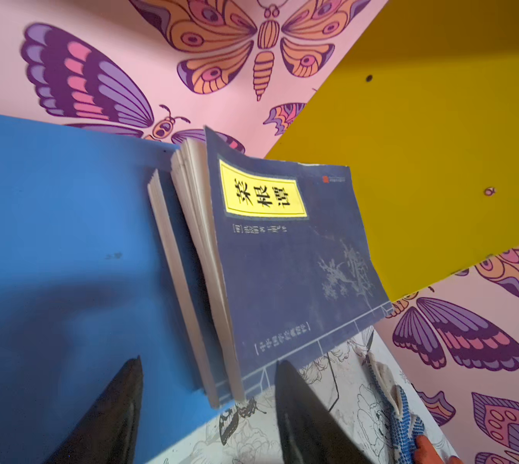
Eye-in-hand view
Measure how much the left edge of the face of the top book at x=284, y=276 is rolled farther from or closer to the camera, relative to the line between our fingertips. 34 degrees closer to the camera
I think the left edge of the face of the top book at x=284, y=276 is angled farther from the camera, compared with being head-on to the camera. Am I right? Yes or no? no
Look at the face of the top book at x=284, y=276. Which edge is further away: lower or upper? the upper edge
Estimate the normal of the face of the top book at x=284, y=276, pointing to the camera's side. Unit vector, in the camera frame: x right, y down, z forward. x=0.70, y=-0.35, z=-0.62
